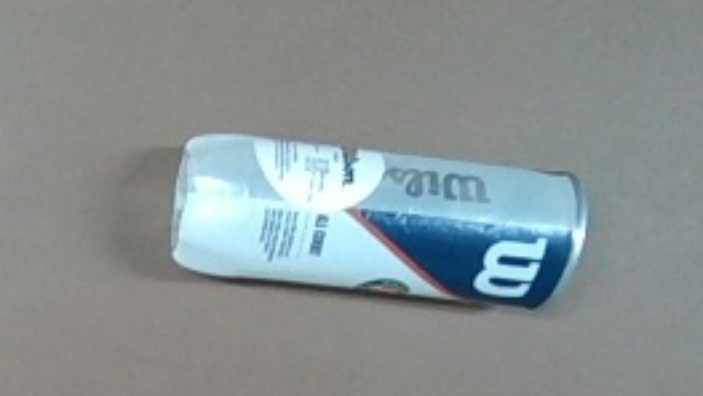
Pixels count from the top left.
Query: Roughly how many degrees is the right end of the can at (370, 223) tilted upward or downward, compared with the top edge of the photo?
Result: down by 7°
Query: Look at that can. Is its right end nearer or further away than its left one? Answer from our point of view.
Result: further away
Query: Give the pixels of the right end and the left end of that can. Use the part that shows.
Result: (582, 249) and (174, 199)
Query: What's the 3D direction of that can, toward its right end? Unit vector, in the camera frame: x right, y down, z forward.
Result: [0.96, 0.15, 0.23]
